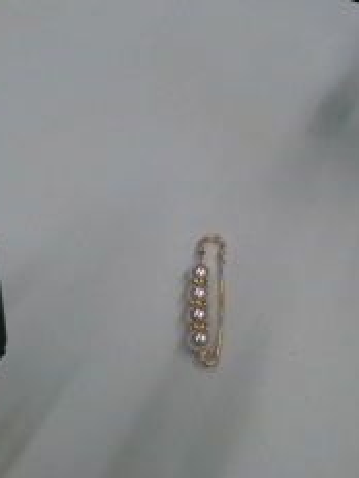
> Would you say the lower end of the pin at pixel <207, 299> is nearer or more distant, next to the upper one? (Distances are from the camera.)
Nearer
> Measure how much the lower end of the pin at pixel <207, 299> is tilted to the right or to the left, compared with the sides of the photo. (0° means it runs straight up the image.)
4° to the left
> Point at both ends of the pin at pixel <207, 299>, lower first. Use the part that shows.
<202, 365> and <211, 235>
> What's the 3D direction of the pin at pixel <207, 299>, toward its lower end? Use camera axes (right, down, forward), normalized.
[-0.09, 0.79, -0.60]
